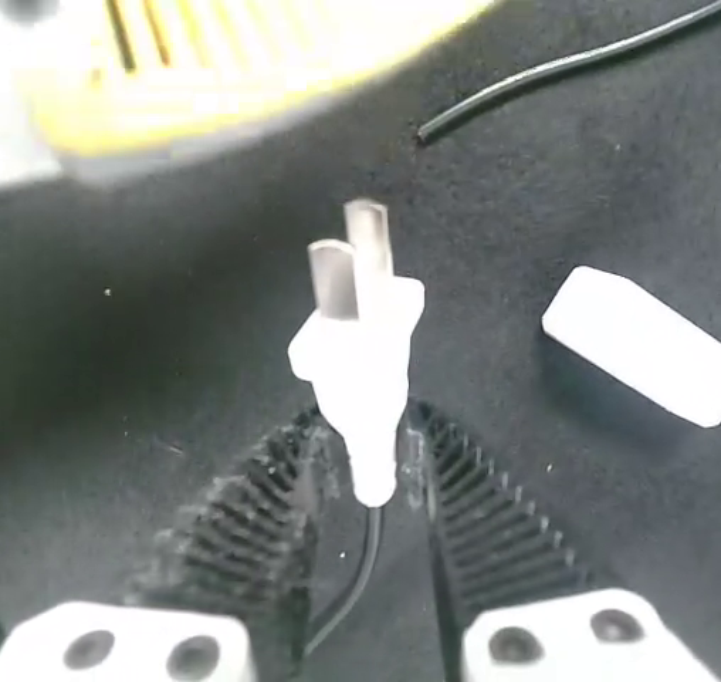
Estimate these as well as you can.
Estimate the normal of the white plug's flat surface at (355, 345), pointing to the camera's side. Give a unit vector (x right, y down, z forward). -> (-0.23, 0.31, -0.92)
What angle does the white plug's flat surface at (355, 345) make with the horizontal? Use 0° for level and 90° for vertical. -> 13 deg
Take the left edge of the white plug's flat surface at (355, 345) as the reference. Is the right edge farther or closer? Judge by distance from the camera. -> closer
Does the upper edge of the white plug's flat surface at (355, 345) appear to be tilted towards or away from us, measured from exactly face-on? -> towards
